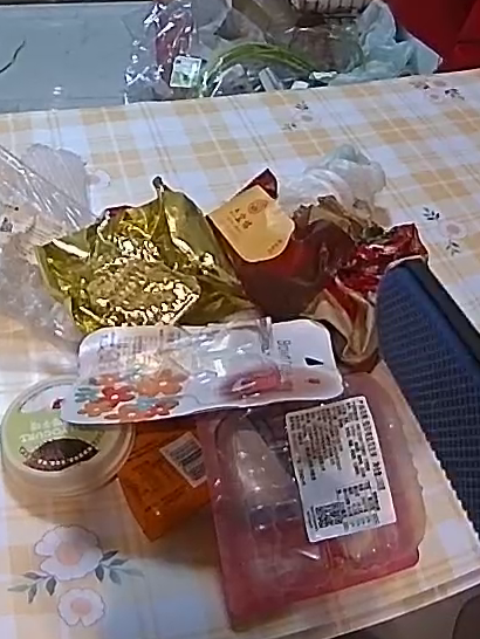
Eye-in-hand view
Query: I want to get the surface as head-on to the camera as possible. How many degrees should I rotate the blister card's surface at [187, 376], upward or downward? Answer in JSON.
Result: {"turn": "down", "degrees": 56}
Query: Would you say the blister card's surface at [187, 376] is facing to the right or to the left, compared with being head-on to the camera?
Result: left
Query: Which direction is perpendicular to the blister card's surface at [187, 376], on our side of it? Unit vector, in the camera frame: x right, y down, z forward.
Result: [-0.18, -0.85, -0.50]
